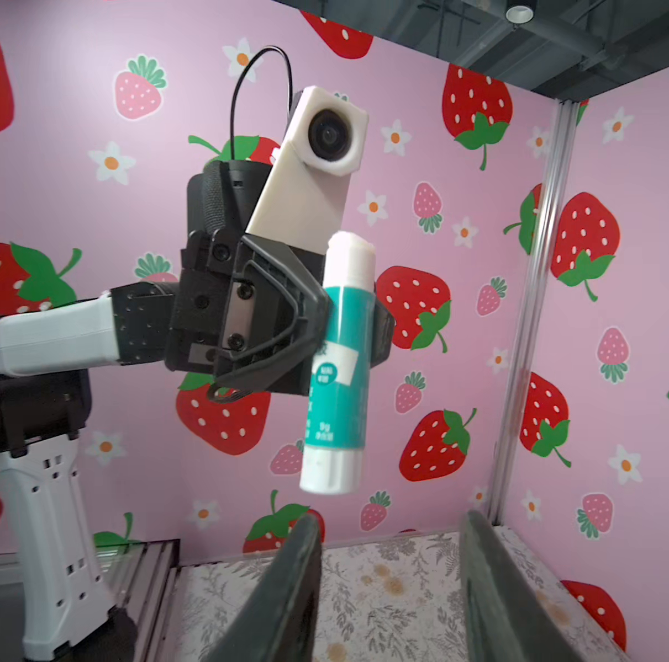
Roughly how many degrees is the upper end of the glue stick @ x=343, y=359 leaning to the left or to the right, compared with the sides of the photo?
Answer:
5 deg to the right.
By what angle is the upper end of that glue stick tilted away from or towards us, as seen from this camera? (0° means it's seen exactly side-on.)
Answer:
10 deg away from us.
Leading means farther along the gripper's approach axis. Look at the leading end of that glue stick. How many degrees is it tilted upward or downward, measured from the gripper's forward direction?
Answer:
49 deg upward.
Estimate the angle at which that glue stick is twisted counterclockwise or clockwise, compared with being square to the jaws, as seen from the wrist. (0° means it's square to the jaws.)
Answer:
5 deg clockwise.
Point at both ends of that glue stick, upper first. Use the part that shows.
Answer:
x=355, y=233 and x=330, y=494
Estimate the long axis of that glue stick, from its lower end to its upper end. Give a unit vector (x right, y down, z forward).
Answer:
(0.11, -0.97, 0.23)
